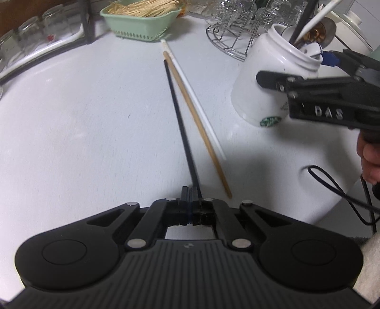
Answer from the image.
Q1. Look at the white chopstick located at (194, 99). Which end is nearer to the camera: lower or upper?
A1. The lower end.

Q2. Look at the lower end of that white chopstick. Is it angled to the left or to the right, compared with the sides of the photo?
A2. To the right.

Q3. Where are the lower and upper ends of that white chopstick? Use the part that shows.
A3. (225, 161) and (162, 39)

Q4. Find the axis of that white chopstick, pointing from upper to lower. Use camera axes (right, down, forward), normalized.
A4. x=0.36, y=0.88, z=-0.32

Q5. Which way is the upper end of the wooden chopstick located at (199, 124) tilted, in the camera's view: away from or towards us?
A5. Away from us.

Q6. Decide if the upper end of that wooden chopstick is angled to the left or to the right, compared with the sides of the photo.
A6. To the left.

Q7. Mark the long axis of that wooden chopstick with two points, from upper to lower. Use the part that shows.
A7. (164, 51) and (231, 198)

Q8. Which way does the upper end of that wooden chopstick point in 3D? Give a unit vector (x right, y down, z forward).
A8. x=-0.34, y=-0.88, z=0.33

